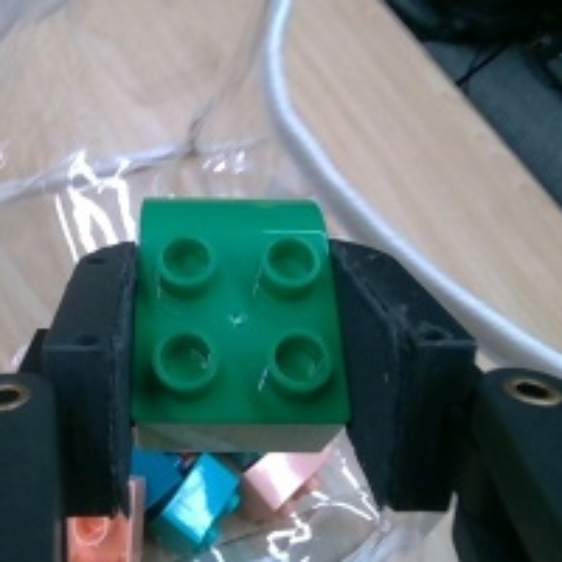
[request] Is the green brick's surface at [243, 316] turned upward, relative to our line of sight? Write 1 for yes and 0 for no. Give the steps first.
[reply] Normal (right, down, forward): x=0.16, y=-0.41, z=-0.90
Result: 1
